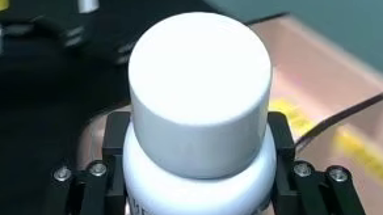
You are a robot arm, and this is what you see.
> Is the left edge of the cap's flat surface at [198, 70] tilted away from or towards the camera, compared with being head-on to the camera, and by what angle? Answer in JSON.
{"direction": "away", "degrees": 1}
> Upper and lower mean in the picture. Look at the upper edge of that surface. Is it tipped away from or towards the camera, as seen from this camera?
away
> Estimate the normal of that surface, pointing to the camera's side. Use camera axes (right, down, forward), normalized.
(-0.02, -0.59, -0.81)
